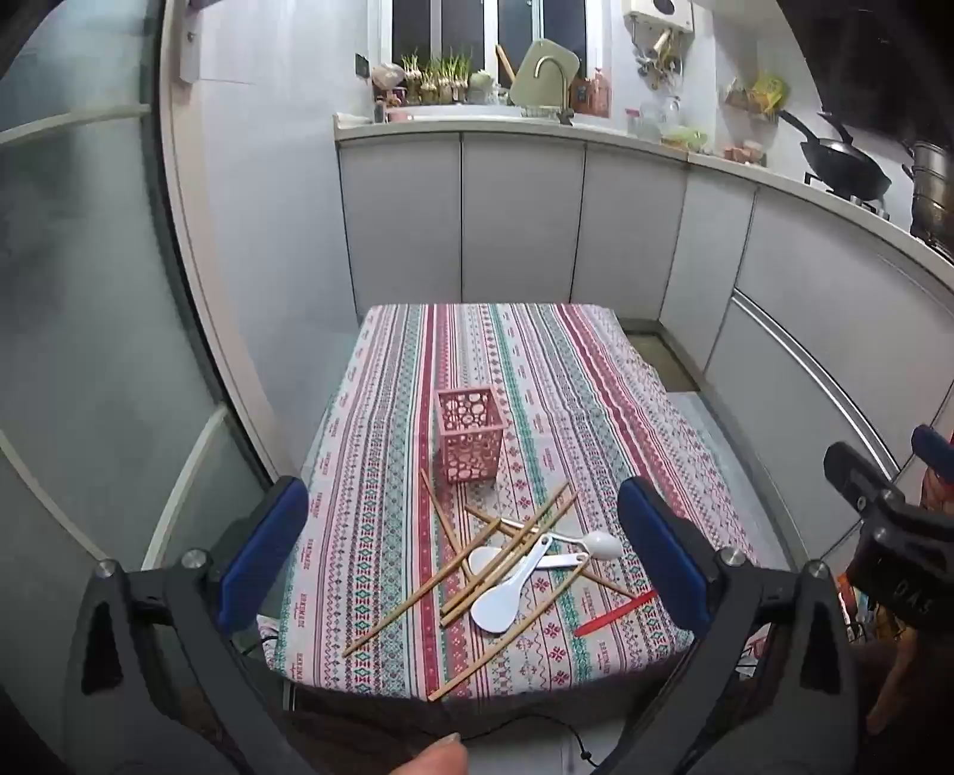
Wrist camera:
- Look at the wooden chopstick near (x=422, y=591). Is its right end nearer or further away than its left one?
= Further away
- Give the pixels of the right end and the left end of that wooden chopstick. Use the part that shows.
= (x=500, y=518) and (x=341, y=656)
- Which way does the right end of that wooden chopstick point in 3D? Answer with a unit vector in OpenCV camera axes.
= [0.64, -0.43, 0.64]
